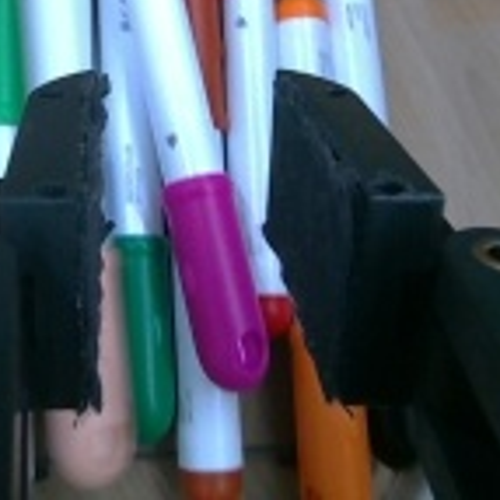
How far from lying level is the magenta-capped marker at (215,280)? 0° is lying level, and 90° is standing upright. 1°.
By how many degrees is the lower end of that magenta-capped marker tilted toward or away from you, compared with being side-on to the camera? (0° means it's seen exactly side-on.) 1° toward me.
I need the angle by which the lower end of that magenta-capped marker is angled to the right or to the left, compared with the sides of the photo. 14° to the right.
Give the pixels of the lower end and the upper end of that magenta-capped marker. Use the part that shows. (242,390) and (190,177)
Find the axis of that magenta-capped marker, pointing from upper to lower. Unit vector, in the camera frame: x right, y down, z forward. x=0.24, y=0.97, z=-0.05
